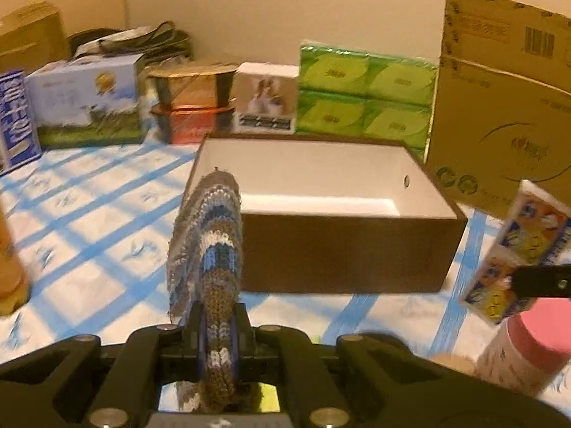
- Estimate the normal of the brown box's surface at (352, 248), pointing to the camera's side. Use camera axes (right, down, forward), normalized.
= [0.06, 0.56, -0.83]
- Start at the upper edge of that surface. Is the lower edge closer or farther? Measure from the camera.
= Farther.
